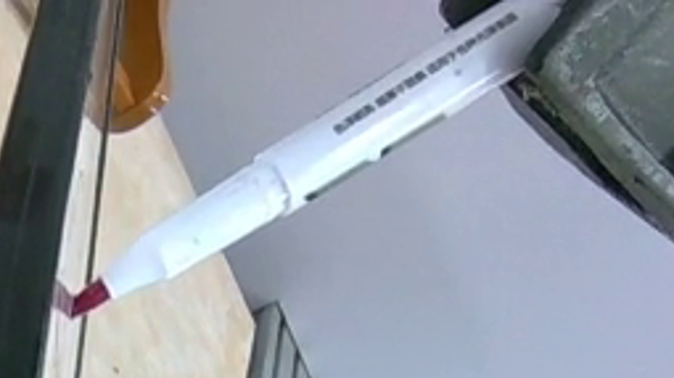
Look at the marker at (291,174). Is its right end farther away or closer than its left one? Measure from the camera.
Farther away

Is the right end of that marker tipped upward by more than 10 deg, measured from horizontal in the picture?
Yes

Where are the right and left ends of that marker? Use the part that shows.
(563,5) and (70,310)

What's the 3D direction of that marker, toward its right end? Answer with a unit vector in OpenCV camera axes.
(0.78, -0.44, 0.45)

